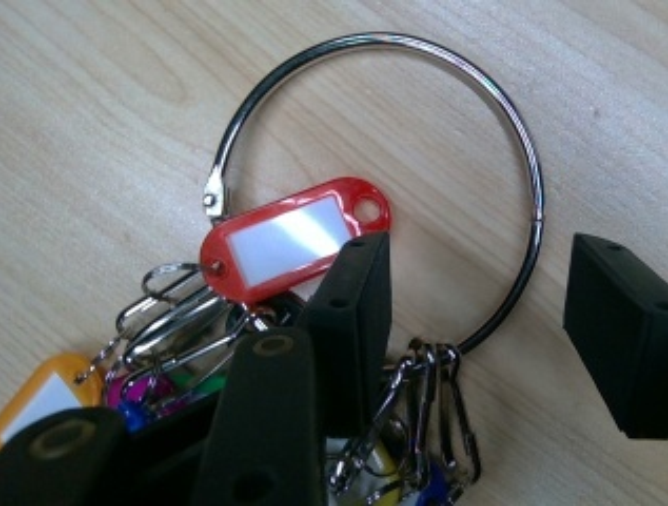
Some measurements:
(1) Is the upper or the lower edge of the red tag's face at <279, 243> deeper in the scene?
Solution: upper
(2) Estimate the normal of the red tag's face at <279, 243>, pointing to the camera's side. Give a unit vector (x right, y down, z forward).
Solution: x=-0.03, y=-0.12, z=-0.99
